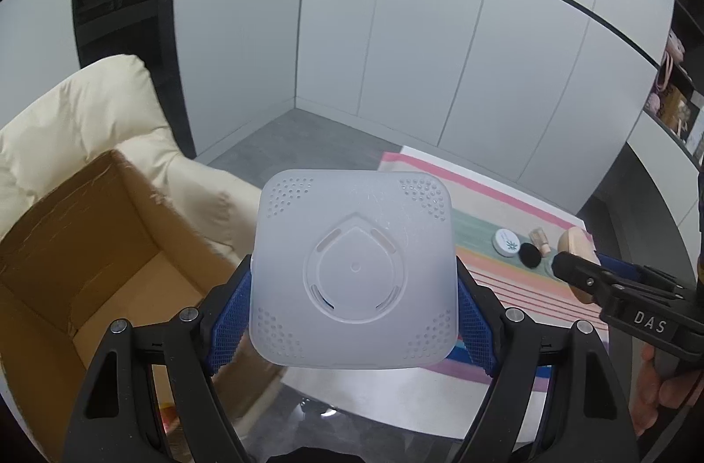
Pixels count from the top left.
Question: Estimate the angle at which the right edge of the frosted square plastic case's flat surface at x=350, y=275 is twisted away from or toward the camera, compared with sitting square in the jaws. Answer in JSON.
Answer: {"direction": "toward", "degrees": 1}

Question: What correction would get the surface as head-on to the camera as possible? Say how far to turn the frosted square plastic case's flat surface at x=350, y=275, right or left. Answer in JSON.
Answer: {"turn": "none", "degrees": 0}

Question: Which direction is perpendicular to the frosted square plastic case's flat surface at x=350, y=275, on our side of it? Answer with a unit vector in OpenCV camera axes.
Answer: x=0.01, y=-0.19, z=-0.98

